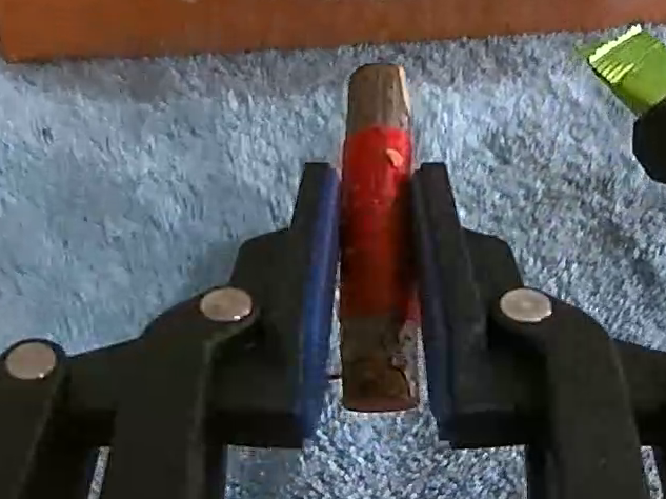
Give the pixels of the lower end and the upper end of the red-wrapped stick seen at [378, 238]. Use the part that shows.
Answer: [380, 411] and [376, 64]
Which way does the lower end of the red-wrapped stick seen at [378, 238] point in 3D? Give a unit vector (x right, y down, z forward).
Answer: [-0.02, 0.93, -0.36]
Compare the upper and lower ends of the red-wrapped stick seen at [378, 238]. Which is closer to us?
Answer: The lower end
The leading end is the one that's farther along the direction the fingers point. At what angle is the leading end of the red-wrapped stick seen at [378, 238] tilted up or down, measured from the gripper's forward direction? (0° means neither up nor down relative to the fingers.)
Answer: 33° up
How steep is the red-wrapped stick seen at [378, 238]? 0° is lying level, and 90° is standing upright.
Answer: 2°
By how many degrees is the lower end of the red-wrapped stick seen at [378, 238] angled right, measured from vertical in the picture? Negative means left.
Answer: 1
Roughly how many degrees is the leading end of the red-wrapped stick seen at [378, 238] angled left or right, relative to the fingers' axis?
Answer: 0°
